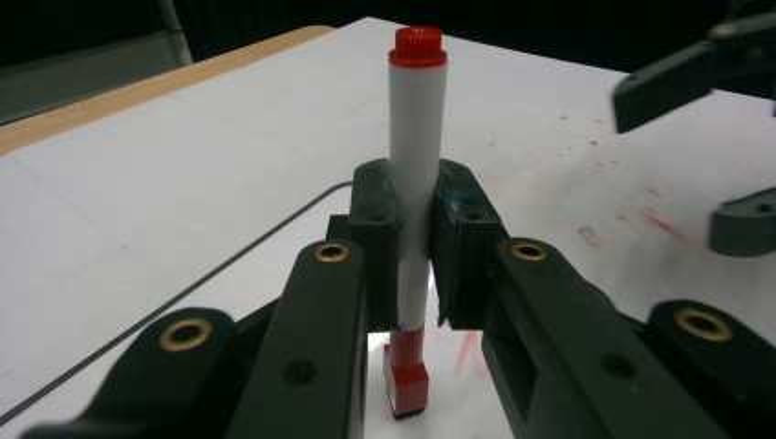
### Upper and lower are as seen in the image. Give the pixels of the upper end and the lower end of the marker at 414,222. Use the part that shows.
421,28 and 406,418

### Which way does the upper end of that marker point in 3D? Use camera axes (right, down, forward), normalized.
(0.00, -0.89, -0.46)

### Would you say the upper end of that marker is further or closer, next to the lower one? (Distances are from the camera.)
Closer

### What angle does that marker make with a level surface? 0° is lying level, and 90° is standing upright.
76 degrees

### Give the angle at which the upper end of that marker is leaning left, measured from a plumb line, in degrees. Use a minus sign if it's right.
1

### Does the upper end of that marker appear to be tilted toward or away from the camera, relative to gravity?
Away from the camera

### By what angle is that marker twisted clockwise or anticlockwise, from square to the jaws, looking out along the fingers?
0 degrees

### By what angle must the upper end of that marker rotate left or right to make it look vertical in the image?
Turn it left by 2 degrees

